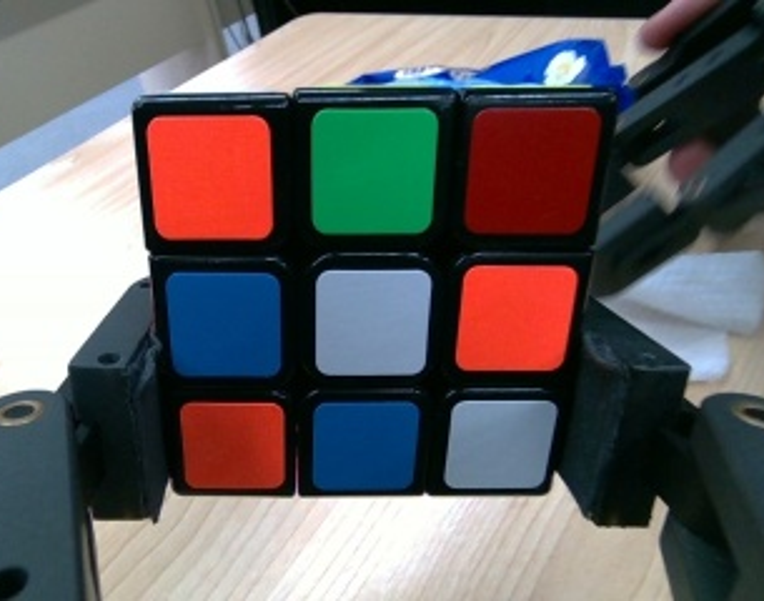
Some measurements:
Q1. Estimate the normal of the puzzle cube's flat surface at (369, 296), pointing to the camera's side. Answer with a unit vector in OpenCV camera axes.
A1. (0.11, 0.30, -0.95)

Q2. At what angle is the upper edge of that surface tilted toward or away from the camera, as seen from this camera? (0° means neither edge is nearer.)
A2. toward by 17°

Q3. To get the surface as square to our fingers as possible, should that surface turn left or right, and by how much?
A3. turn it right by 2°

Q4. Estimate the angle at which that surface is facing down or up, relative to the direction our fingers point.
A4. 0°

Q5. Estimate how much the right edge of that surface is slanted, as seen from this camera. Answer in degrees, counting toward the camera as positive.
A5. -6

